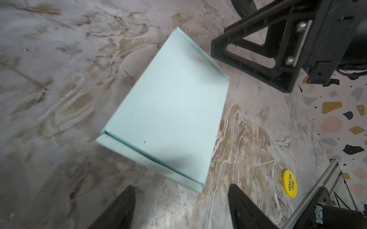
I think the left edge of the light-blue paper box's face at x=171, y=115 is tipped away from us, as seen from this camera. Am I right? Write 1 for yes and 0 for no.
0
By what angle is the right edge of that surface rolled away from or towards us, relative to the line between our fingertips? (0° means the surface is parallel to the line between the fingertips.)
29 degrees away
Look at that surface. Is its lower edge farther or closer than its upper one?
Closer
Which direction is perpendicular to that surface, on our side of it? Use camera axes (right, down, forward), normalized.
x=0.51, y=-0.31, z=-0.80
